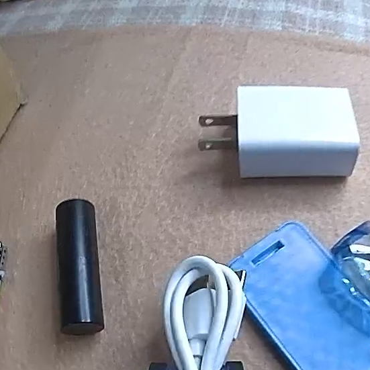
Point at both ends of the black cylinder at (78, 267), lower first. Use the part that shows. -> (83, 336) and (75, 198)
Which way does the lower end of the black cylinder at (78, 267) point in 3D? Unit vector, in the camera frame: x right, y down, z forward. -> x=0.15, y=0.84, z=-0.53
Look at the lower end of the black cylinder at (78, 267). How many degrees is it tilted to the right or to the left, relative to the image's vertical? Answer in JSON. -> {"direction": "right", "degrees": 3}
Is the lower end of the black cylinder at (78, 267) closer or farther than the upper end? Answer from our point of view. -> Closer.
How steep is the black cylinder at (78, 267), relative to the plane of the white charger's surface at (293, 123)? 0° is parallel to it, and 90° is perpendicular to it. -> 0 degrees.
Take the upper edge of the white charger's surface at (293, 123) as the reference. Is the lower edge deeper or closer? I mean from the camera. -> Closer.
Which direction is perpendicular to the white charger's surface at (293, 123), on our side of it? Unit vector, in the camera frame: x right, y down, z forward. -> x=-0.14, y=-0.51, z=-0.85
